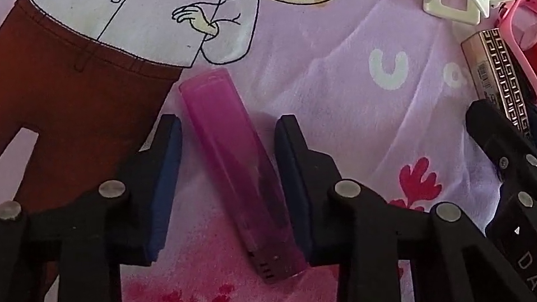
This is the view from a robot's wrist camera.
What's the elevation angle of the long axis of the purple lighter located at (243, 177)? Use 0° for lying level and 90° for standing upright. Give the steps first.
Ends: lower (283, 279); upper (205, 73)
Axis, upper to lower (right, down, forward): x=0.36, y=0.93, z=0.00
Up: x=0.20, y=-0.09, z=-0.97
Result: 1°
